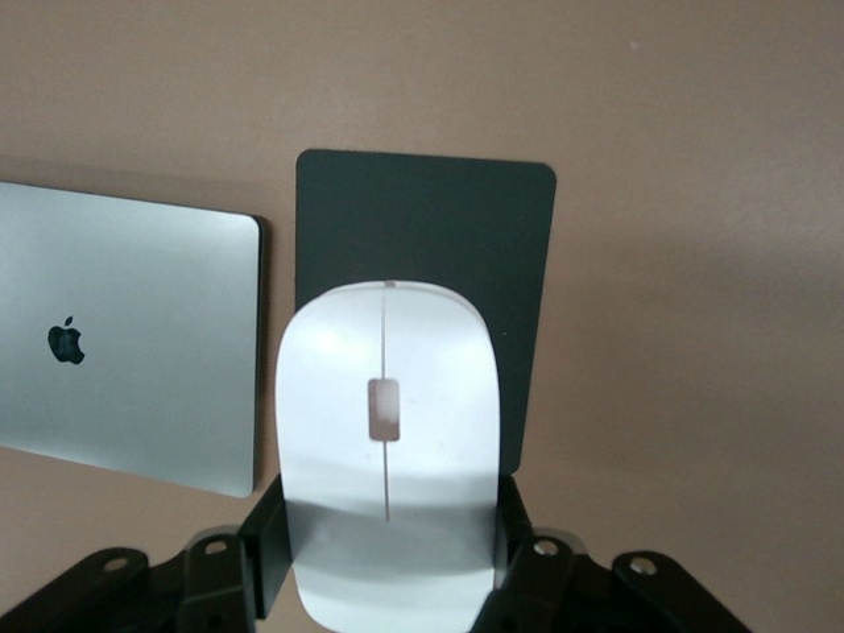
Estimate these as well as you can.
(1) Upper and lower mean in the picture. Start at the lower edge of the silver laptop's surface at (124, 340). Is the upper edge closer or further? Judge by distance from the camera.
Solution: closer
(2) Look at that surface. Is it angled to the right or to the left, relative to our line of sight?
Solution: to the left
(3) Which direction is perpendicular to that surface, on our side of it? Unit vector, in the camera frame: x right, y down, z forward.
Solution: [-0.18, 0.23, -0.96]
